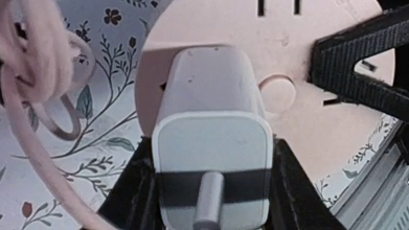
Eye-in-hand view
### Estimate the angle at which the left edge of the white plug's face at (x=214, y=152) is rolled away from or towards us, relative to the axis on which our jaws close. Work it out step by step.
Normal (right, down, forward): (-0.02, 0.47, -0.88)
Line between the fingertips: (1.00, 0.00, -0.03)
Result: towards by 1 degree

